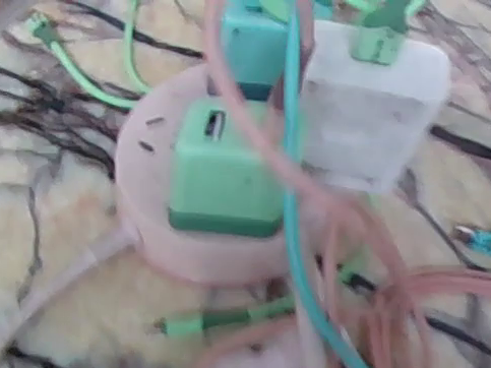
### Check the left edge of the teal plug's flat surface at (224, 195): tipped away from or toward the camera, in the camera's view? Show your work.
Normal (right, down, forward): x=-0.13, y=0.78, z=-0.61
Result: away

